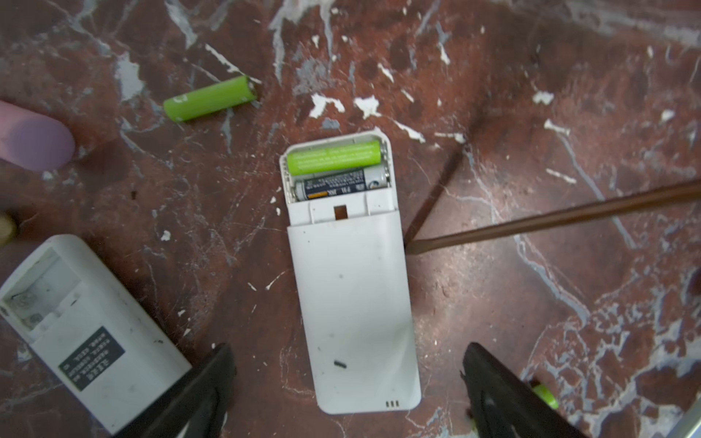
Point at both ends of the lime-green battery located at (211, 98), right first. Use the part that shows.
(252, 84) and (166, 114)
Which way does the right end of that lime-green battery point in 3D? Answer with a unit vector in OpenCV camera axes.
[0.96, -0.25, -0.09]
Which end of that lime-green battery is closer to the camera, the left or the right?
the right end
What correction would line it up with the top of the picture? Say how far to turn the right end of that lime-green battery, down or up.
turn it down by 19 deg
